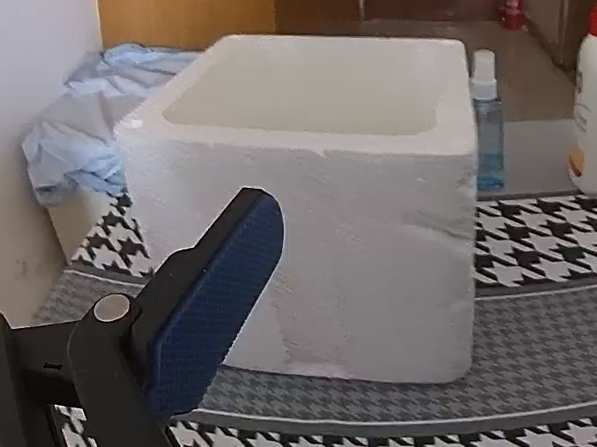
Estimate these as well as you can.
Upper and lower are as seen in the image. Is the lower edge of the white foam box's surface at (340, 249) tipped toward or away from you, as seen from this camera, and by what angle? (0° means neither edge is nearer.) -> 39° away from me
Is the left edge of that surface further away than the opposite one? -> yes
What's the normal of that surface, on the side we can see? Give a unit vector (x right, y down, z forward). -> (-0.22, 0.58, -0.78)
